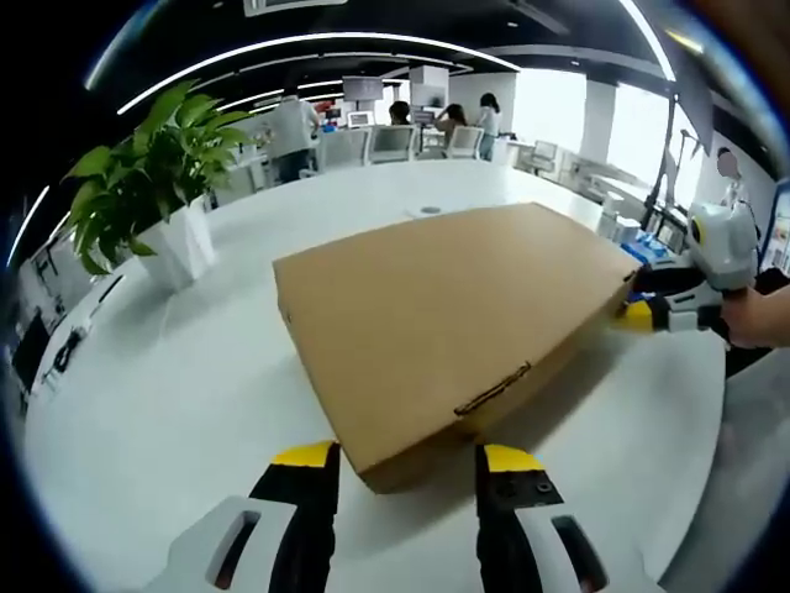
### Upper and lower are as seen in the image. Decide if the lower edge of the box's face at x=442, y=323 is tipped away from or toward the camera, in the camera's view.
Toward the camera.

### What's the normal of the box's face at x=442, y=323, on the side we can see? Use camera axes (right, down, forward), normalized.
[-0.03, -0.75, -0.66]

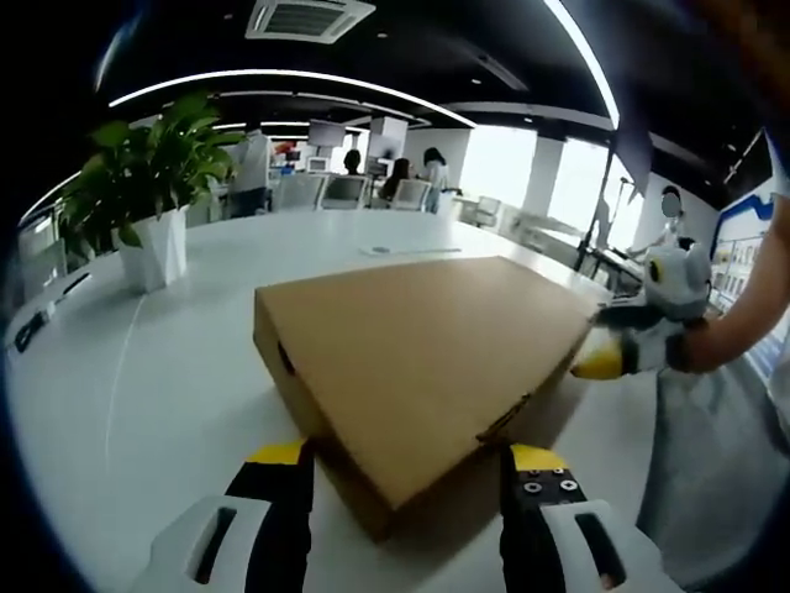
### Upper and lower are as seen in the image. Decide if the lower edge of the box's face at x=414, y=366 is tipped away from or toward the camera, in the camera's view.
Toward the camera.

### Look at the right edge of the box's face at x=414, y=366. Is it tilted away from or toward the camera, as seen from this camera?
Away from the camera.

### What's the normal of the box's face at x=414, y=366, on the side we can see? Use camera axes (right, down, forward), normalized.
[0.16, -0.87, -0.47]

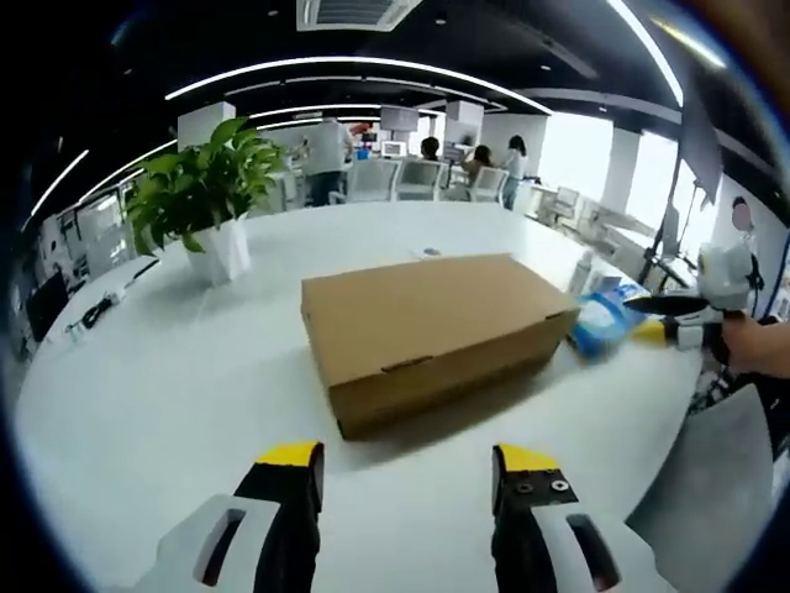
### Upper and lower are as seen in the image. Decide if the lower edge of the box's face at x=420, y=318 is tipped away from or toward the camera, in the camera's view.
Toward the camera.

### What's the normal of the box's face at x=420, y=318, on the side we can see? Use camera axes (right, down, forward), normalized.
[0.03, -0.84, -0.55]

